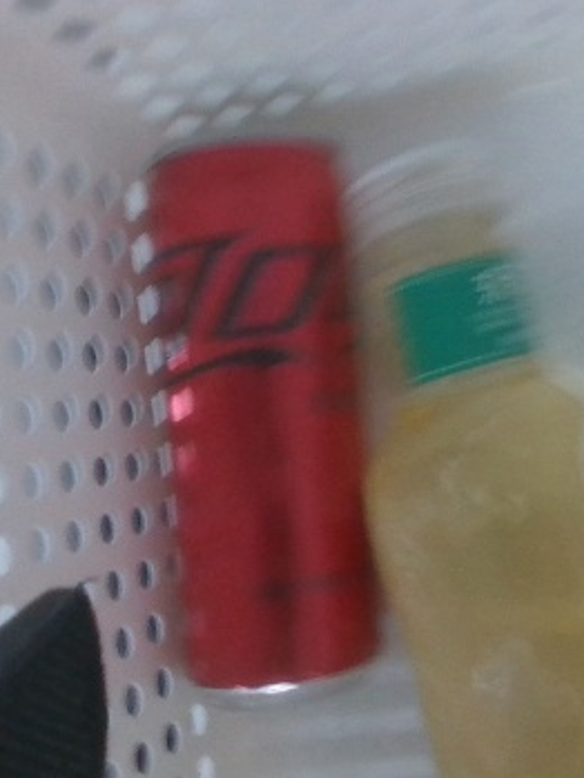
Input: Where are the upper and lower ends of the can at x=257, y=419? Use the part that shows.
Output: x=232, y=142 and x=281, y=699
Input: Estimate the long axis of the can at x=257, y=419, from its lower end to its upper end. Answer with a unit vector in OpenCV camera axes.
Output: x=-0.09, y=-1.00, z=0.02
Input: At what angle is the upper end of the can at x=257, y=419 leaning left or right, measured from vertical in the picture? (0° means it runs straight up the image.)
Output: Left by 5 deg
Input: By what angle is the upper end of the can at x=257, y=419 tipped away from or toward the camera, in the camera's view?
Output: 0 deg
